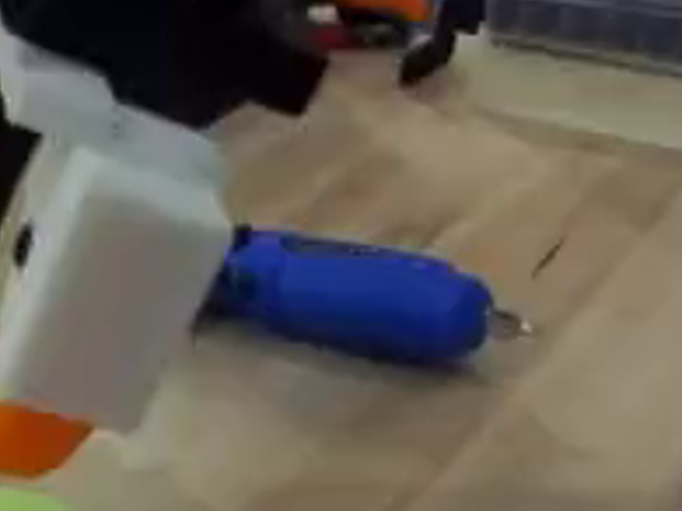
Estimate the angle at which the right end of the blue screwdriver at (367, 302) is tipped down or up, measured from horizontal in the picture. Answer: 11° down
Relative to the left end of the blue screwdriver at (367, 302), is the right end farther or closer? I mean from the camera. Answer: closer
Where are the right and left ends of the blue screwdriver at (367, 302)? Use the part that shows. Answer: (525, 333) and (213, 272)
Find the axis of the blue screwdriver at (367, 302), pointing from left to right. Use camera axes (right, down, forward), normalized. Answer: x=0.95, y=0.19, z=-0.23
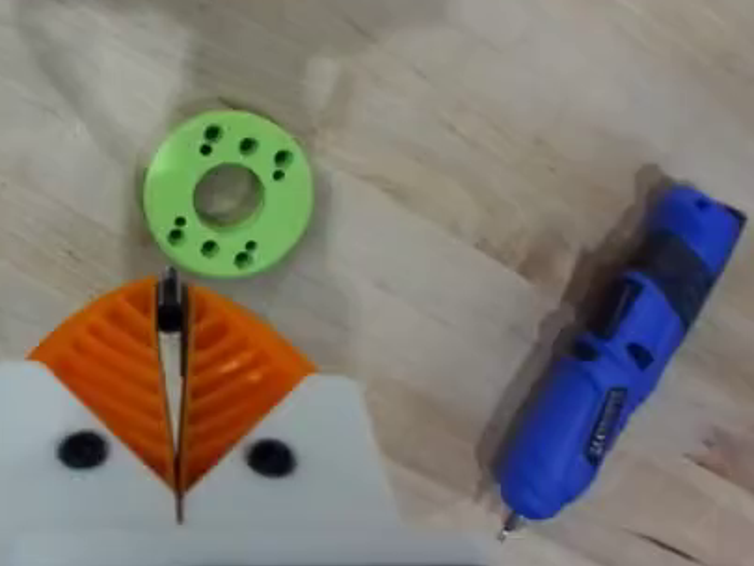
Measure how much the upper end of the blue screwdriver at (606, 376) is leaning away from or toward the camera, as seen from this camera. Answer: 5° toward the camera
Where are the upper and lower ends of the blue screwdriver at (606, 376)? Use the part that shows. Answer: (722, 197) and (499, 539)
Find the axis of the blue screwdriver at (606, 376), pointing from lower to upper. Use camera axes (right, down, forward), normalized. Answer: x=0.46, y=-0.88, z=-0.11
